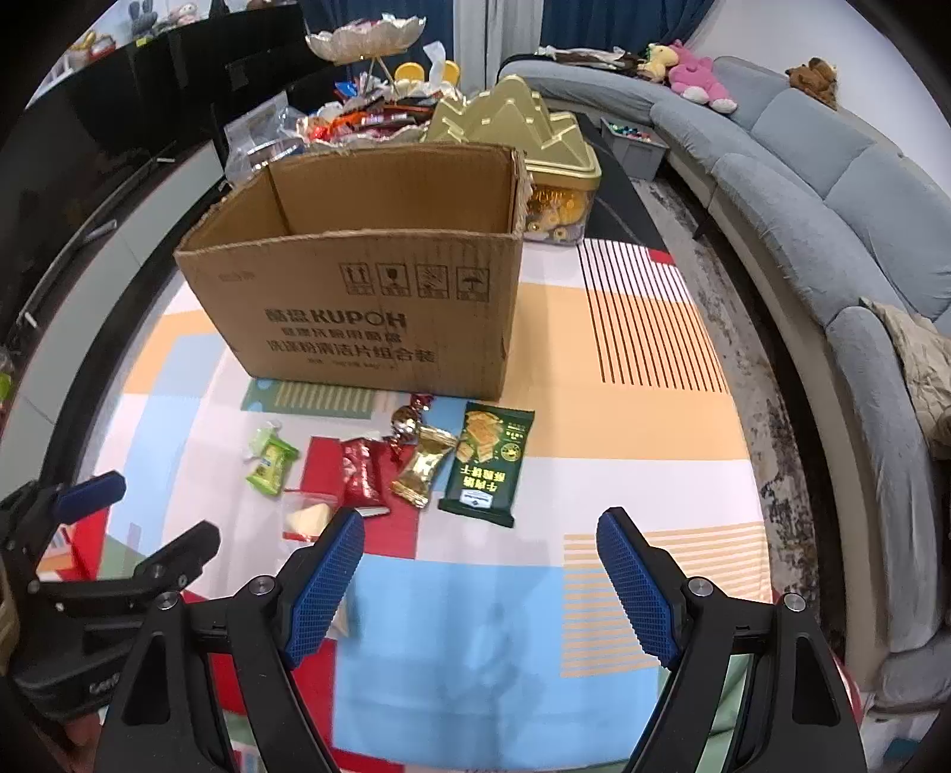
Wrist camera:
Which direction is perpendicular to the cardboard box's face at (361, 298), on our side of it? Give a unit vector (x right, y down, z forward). (-0.12, 0.83, -0.54)
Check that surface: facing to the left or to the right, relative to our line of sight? To the left.
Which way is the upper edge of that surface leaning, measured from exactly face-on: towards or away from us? Towards us.
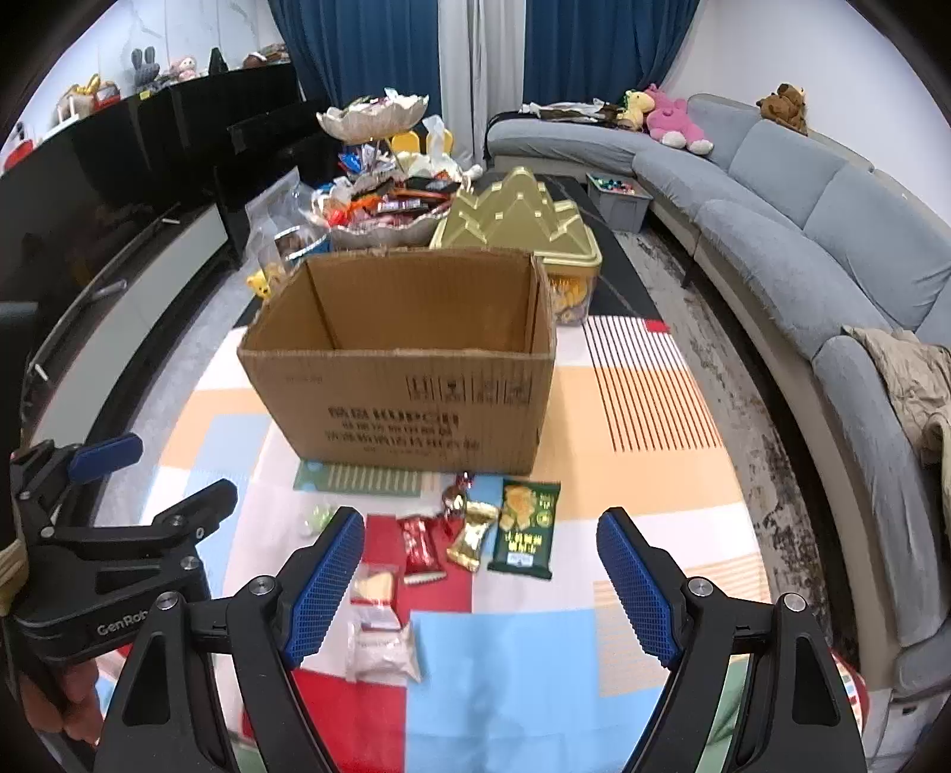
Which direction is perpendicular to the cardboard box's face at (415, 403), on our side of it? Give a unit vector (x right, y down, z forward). (-0.07, 0.74, -0.66)
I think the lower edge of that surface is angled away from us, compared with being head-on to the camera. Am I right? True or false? True.
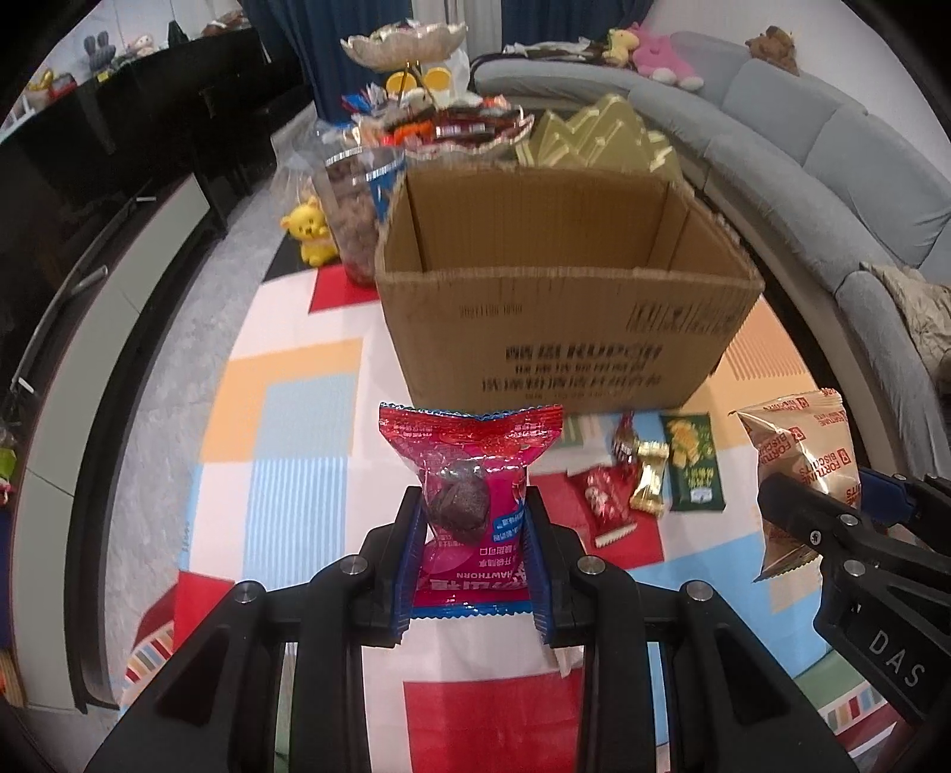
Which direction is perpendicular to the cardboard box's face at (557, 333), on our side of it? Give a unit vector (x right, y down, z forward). (0.02, 0.84, -0.55)
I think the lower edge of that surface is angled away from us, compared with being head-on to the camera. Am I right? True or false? True.
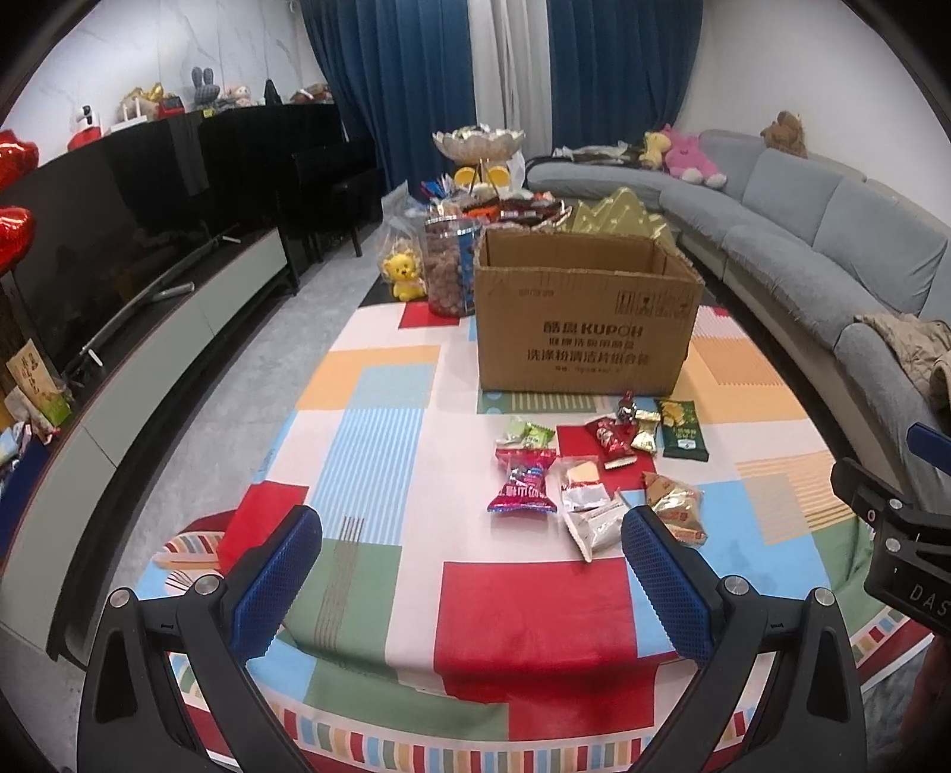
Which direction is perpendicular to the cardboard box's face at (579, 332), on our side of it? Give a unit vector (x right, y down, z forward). (-0.11, 0.65, -0.75)
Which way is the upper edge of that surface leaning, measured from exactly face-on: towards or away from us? Towards us.
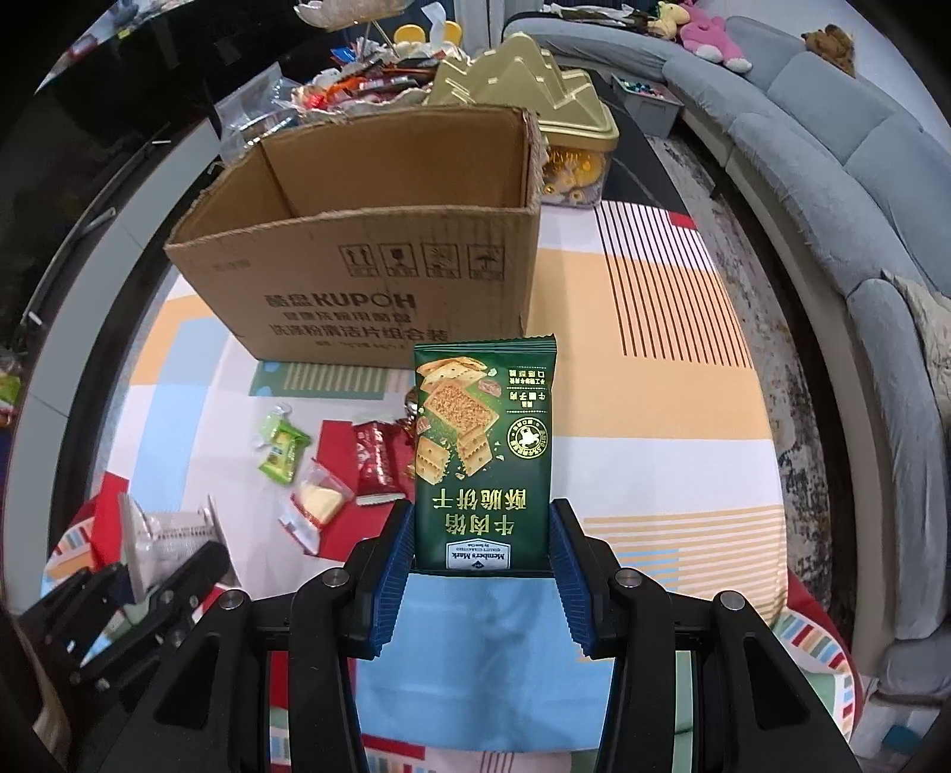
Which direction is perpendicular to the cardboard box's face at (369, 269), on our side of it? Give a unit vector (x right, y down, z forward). (-0.12, 0.89, -0.43)
